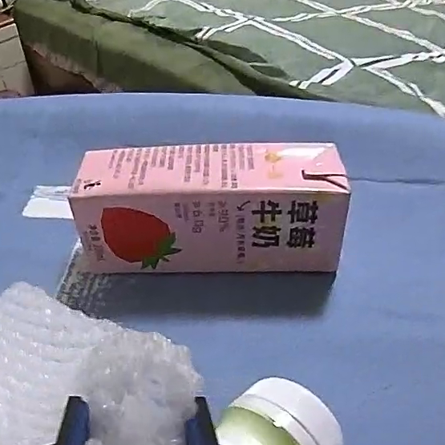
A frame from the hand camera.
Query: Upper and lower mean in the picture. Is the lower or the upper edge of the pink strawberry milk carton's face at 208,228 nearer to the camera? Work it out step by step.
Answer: Normal (right, down, forward): (0.00, 0.62, -0.79)
Result: upper
